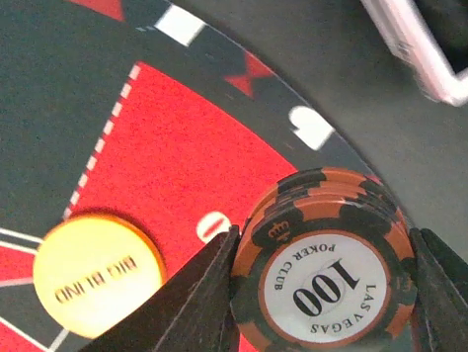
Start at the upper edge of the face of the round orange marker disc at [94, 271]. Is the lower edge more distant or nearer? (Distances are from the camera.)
more distant

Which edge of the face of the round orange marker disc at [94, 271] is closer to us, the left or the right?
the right edge

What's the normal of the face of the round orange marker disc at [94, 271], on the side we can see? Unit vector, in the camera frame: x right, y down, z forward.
x=-0.20, y=0.26, z=-0.94

